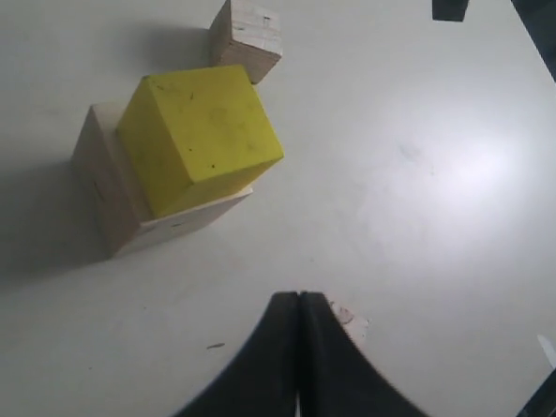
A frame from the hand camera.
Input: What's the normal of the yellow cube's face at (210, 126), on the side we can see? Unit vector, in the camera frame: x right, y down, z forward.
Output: x=0.49, y=-0.32, z=-0.81
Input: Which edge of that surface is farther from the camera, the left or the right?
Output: Right.
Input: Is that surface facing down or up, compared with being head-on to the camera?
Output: Up.
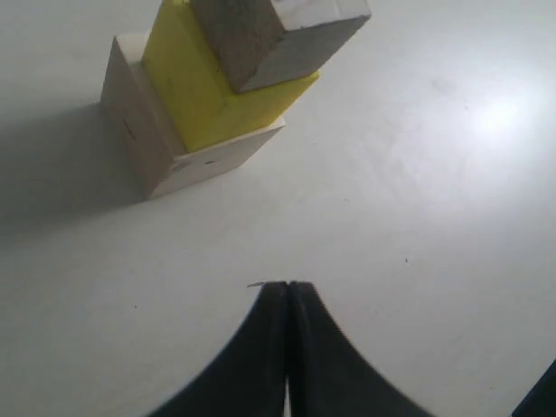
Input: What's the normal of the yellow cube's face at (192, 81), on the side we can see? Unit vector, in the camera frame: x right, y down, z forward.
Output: x=-0.76, y=0.38, z=-0.53
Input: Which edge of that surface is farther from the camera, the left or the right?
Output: Left.
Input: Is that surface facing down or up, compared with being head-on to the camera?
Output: Down.
